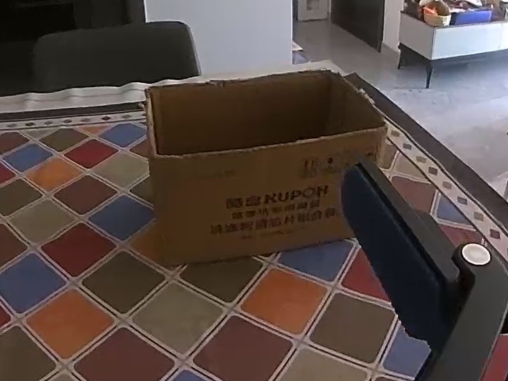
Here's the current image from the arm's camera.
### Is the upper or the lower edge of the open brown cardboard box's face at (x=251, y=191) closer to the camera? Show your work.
Normal (right, down, forward): [0.21, 0.64, -0.74]
Result: The upper edge.

